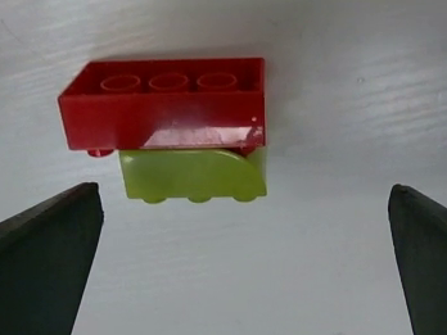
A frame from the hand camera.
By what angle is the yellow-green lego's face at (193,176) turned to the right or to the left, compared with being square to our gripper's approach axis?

1 degree to the right

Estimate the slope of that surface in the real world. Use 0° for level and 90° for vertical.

1 degree

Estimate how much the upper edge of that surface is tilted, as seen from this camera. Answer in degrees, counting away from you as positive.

-33

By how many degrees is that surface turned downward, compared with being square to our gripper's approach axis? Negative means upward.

-22

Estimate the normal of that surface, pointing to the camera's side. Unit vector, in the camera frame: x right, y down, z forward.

x=-0.06, y=0.52, z=-0.85

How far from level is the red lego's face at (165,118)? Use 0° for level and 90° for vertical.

2 degrees

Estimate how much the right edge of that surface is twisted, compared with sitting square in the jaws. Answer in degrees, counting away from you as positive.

0

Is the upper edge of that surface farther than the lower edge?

nope

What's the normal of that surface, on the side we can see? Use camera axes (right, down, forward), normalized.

x=-0.07, y=0.49, z=-0.87

